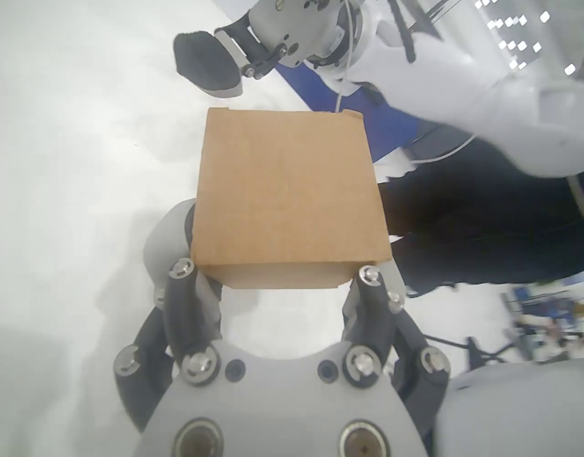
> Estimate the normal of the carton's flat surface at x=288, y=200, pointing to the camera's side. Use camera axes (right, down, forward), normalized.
[0.08, -0.29, -0.96]
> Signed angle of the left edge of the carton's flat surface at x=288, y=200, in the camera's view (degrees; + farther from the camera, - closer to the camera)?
-4
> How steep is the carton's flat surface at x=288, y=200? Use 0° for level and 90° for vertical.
38°.
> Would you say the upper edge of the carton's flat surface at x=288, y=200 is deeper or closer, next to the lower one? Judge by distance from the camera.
Deeper.
